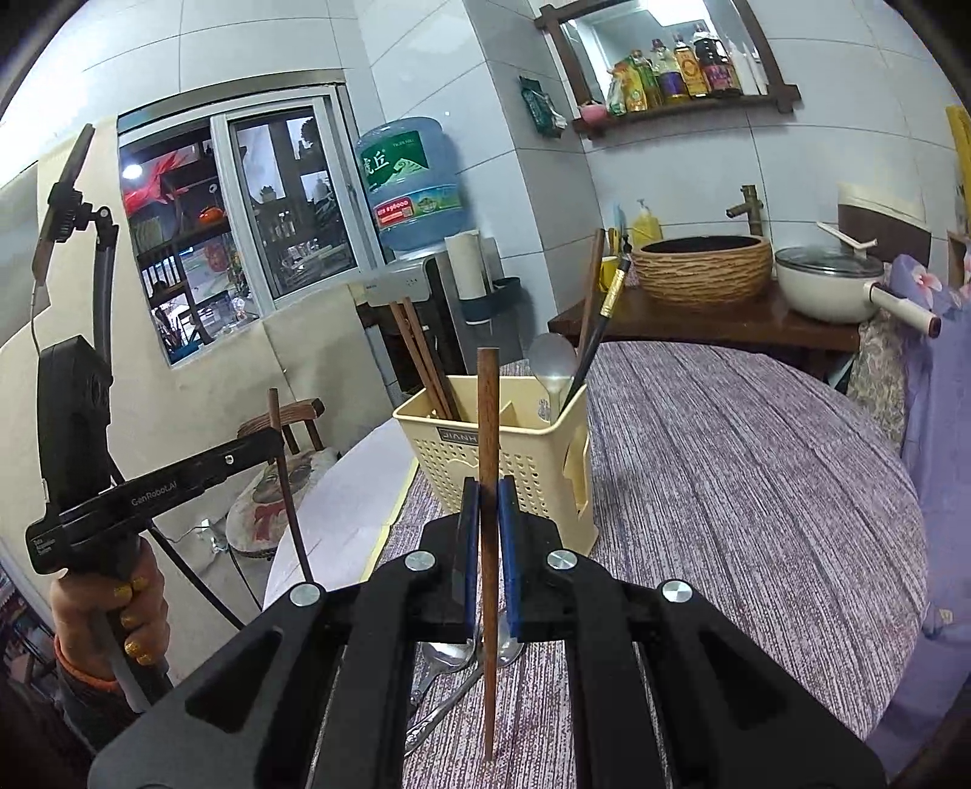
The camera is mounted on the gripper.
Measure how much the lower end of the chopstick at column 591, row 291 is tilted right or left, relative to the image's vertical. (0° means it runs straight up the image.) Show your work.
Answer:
Ends: lower column 580, row 354; upper column 600, row 228
Result: Left by 9 degrees.
